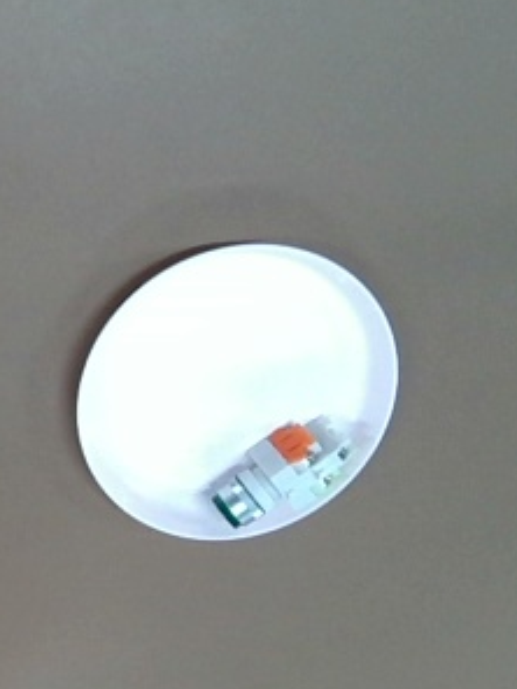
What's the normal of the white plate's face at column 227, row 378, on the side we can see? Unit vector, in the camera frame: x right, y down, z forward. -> (0.36, 0.32, -0.87)
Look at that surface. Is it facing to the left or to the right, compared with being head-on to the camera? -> To the right.
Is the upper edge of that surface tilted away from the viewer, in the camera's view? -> No.
